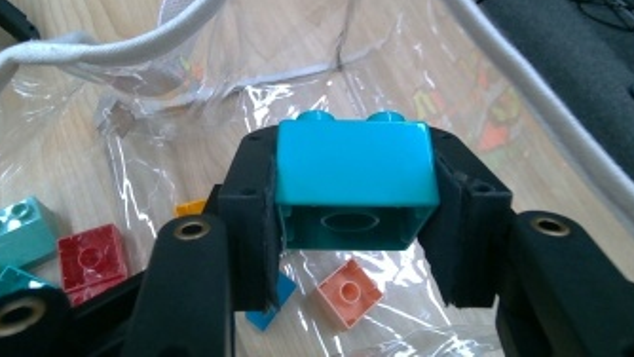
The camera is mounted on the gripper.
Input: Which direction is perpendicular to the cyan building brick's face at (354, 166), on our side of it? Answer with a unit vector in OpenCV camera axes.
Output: [-0.01, -0.39, -0.92]
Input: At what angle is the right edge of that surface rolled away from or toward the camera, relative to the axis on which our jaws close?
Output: 2 degrees toward
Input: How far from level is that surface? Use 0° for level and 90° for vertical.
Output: 12 degrees
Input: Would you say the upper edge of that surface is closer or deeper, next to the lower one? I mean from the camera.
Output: deeper
